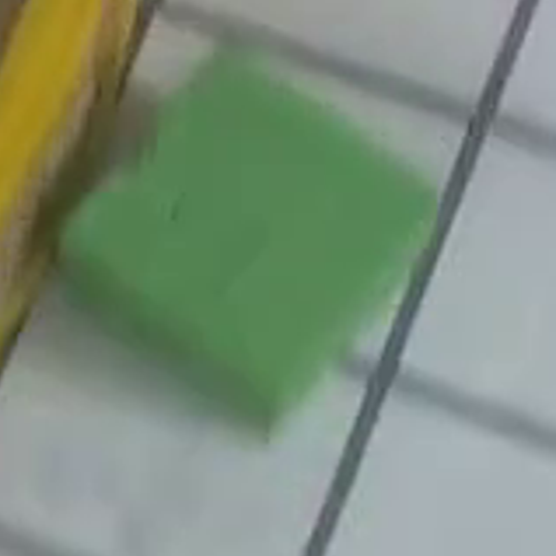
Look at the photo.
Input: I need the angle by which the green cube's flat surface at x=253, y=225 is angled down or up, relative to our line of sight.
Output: Up by 15°.
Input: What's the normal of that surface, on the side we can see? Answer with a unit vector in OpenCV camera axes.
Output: (0.09, -0.25, -0.96)
